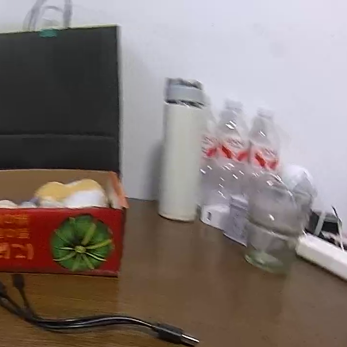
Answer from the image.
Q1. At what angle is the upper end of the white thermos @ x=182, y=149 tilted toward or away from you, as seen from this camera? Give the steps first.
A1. Ends: upper x=187, y=79; lower x=173, y=220
Axis, lower to upper (right, down, forward): [0.14, -0.98, -0.12]
Result: toward me by 3 deg

